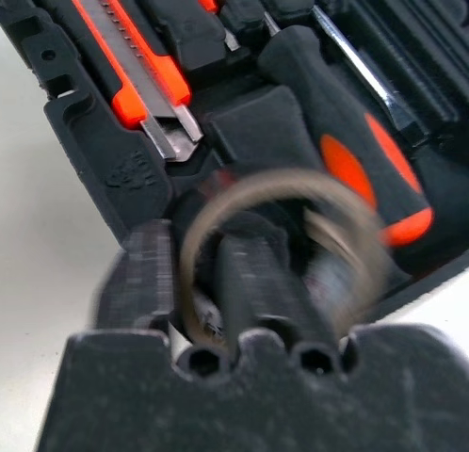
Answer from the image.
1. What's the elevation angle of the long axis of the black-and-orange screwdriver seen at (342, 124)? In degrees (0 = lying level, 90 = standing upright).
2 degrees
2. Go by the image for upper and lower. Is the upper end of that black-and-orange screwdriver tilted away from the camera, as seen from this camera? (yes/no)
Yes
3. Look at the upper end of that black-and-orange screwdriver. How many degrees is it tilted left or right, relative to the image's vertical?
Left by 37 degrees
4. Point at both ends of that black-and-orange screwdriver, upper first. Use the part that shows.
(262, 17) and (424, 236)
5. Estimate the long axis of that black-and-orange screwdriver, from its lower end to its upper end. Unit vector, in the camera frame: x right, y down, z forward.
[-0.49, -0.85, 0.19]
